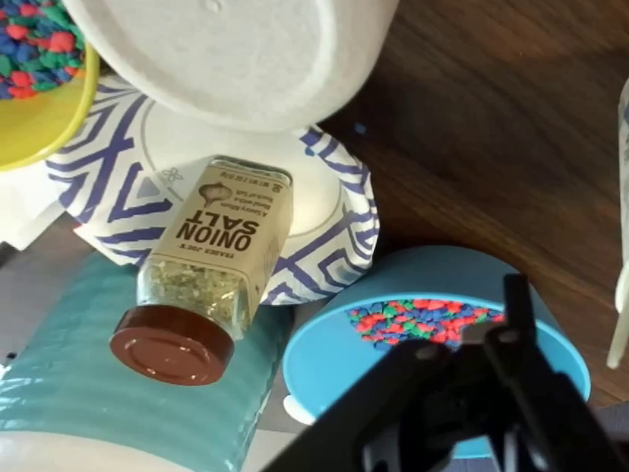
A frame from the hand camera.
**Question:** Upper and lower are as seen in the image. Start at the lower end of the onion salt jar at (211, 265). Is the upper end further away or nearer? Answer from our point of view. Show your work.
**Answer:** Ends: upper (261, 159); lower (156, 380)
Axis, lower to upper (right, down, forward): x=0.24, y=-0.76, z=0.61
Result: further away

